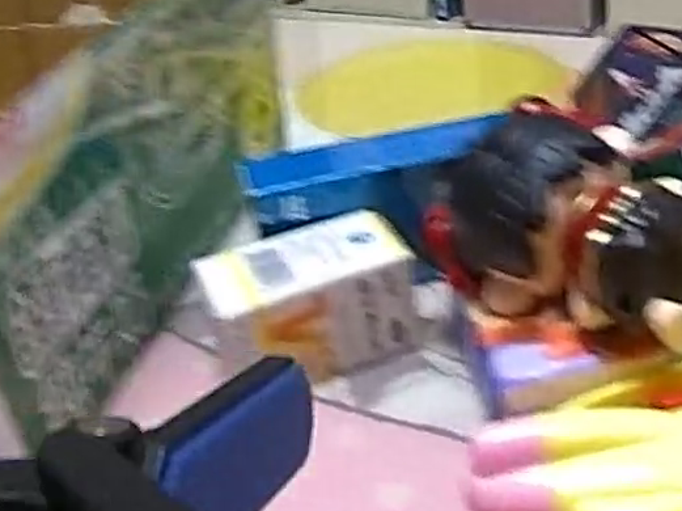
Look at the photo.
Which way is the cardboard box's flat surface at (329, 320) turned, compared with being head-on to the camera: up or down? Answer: Down.
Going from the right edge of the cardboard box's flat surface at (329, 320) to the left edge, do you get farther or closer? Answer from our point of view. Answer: Closer.
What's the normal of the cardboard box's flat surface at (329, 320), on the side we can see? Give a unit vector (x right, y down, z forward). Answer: x=0.37, y=0.44, z=-0.82
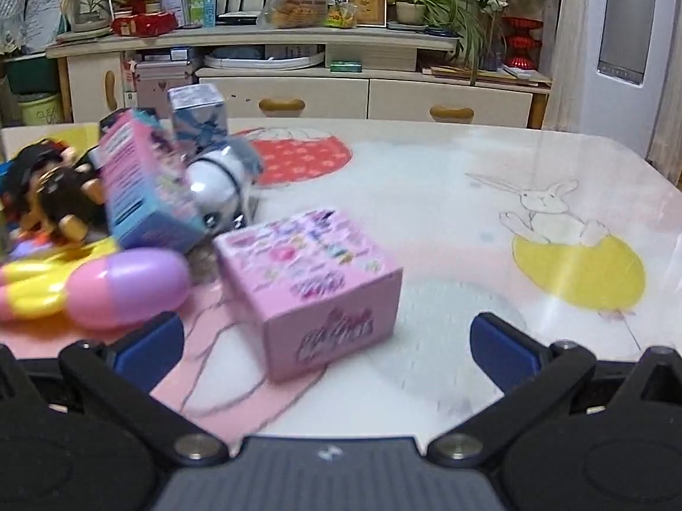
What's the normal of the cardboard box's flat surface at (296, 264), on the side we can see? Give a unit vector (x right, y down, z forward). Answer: x=0.02, y=-0.78, z=-0.63
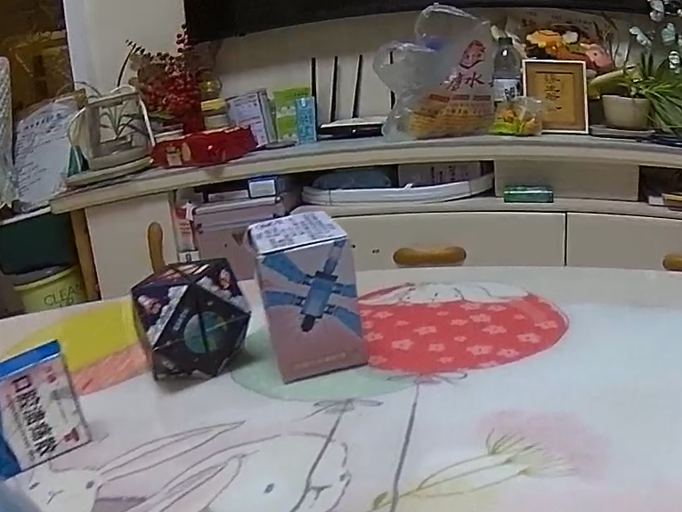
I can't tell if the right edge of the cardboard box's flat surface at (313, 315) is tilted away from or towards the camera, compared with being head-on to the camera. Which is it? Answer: Away.
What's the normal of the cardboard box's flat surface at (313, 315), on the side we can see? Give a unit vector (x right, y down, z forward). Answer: x=0.19, y=0.25, z=-0.95
